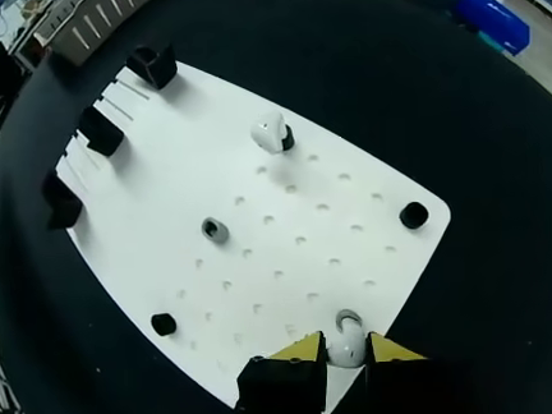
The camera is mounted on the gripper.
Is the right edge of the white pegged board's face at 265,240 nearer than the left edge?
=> yes
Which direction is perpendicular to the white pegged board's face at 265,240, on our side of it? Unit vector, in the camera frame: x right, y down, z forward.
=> x=-0.20, y=-0.26, z=-0.95
